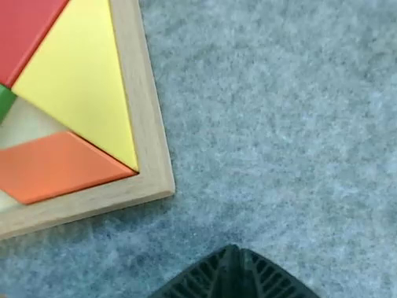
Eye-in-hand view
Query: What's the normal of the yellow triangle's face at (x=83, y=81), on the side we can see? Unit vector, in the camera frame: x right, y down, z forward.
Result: (-0.26, -0.26, -0.93)
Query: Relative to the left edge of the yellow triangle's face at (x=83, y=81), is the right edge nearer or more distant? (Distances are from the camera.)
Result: nearer
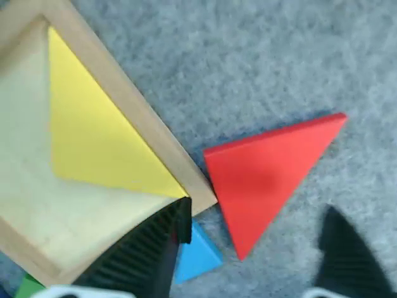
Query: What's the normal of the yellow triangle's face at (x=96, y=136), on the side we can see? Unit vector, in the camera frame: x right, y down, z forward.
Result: (-0.05, 0.36, -0.93)
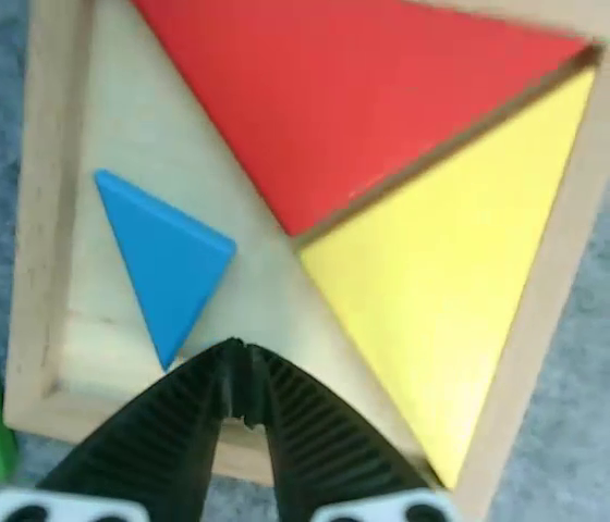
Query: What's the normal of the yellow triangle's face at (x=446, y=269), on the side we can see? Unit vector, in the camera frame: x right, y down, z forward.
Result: (0.03, 0.22, -0.98)
